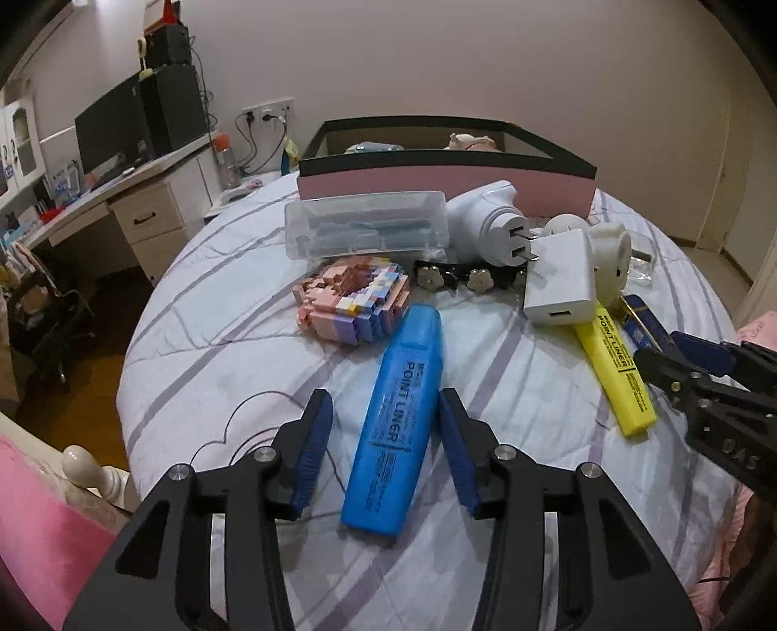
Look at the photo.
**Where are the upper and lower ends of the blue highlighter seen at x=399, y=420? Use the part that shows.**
x=424, y=303 and x=370, y=533

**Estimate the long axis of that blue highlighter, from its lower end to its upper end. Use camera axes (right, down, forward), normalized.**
[0.22, -0.73, 0.65]

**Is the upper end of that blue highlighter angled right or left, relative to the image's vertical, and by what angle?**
Right by 13°

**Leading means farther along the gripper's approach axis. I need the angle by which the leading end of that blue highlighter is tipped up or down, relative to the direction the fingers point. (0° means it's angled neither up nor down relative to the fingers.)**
Up by 34°

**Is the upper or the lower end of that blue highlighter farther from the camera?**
Upper

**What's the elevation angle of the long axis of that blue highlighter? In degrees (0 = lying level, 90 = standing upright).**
3°

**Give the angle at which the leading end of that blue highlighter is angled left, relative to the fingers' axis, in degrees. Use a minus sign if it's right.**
-16

